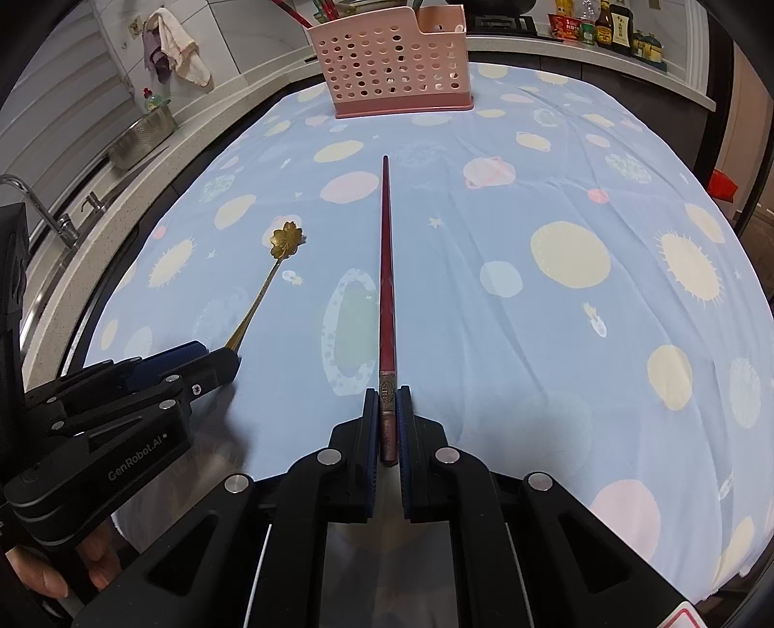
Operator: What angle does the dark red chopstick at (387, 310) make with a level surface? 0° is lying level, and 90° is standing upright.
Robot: 2°
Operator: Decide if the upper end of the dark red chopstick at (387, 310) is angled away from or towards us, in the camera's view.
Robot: Away
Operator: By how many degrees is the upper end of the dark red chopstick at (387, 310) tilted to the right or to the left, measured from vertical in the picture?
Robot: Left by 1°
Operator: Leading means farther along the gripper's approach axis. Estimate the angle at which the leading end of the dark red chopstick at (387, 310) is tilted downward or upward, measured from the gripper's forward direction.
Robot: Up by 42°
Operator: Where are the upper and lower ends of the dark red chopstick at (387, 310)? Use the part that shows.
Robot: (385, 155) and (388, 465)
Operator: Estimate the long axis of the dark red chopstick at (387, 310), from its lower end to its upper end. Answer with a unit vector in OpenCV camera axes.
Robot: (-0.01, -0.82, 0.58)
